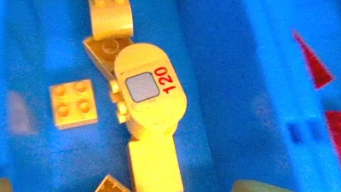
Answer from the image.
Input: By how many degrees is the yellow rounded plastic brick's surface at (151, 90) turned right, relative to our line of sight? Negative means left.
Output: 3
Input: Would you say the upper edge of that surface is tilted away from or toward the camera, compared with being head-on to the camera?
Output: Away.
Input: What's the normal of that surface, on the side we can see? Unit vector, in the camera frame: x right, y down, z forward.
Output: x=0.10, y=-0.34, z=-0.94
